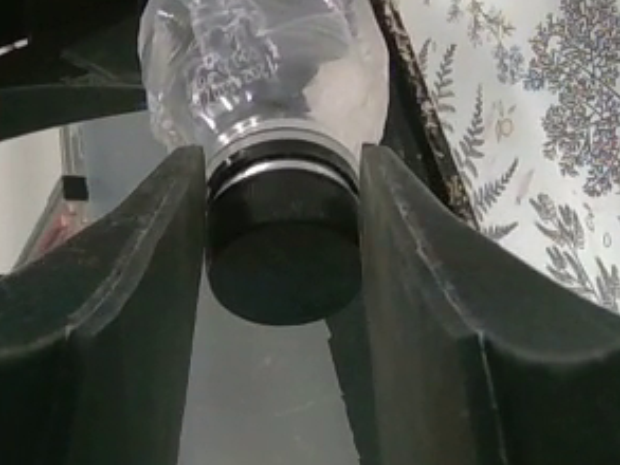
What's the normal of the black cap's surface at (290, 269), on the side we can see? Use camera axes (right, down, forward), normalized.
x=0.01, y=0.70, z=-0.72
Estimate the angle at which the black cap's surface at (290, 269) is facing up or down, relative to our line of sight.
47 deg down
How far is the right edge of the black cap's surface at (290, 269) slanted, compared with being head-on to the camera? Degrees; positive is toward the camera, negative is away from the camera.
0
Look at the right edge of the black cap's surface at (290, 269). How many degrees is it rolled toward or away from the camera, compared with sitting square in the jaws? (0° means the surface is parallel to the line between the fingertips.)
0 deg
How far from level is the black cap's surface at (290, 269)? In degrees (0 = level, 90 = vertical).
69 deg
